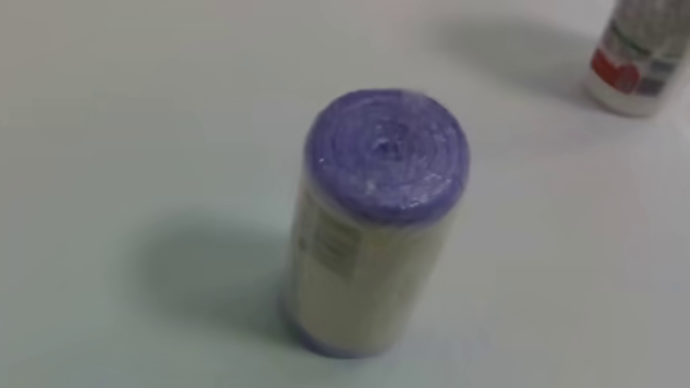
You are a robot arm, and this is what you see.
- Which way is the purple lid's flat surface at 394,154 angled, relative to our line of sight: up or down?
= Up.
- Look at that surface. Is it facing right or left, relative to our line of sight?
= Right.
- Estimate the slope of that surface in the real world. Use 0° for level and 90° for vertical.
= 3 degrees.
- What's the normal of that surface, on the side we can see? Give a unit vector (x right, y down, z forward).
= [0.14, -0.59, -0.80]
